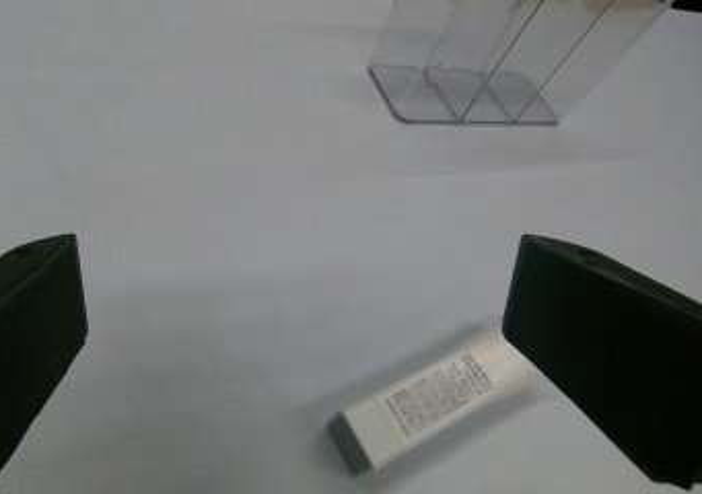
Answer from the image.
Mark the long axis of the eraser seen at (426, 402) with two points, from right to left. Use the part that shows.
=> (517, 350) and (338, 452)
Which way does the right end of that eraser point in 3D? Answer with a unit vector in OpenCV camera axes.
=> [0.80, -0.30, 0.53]
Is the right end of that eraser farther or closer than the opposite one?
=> Farther.
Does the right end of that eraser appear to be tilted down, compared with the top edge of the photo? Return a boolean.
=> False
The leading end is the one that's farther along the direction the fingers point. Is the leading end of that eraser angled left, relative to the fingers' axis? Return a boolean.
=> False
